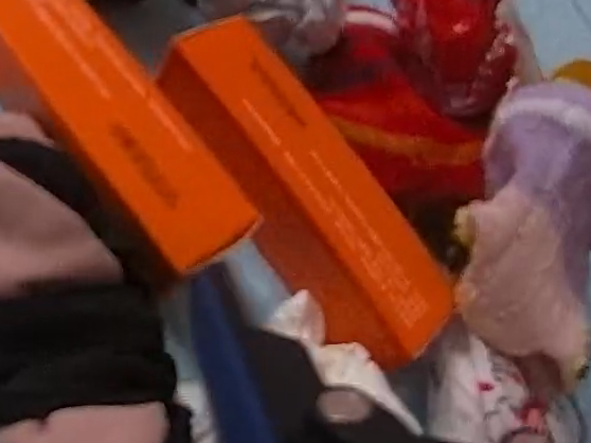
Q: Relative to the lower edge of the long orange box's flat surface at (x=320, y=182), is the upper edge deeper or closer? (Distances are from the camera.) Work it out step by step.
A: Normal (right, down, forward): (0.48, -0.40, -0.78)
Result: Deeper.
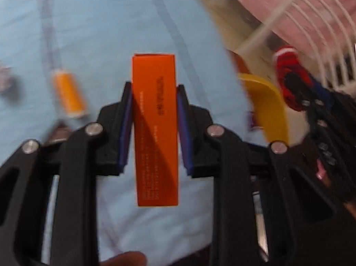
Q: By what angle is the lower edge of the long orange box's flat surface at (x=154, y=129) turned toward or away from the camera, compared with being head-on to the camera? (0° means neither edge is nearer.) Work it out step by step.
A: Normal (right, down, forward): (0.11, 0.17, -0.98)
Result: Away from the camera by 9 degrees.
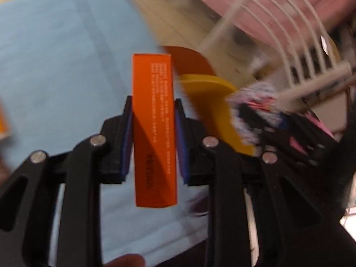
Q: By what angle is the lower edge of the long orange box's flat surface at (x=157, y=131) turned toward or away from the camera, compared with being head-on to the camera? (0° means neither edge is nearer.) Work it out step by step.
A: Normal (right, down, forward): (0.17, 0.00, -0.98)
Result: Toward the camera by 1 degree.
